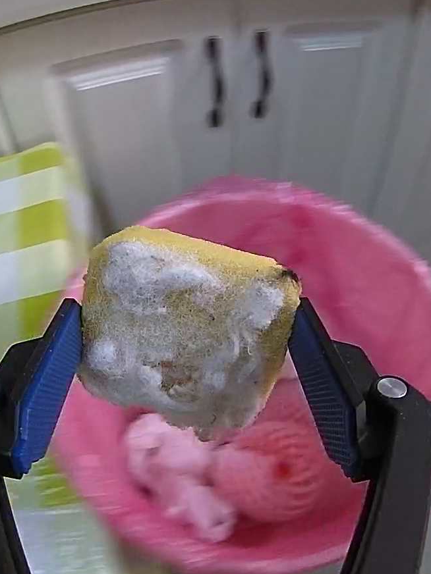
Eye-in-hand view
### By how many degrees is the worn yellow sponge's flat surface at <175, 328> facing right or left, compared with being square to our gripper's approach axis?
Left by 1 degree

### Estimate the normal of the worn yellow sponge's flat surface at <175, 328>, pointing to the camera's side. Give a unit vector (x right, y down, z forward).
[0.06, 0.01, -1.00]

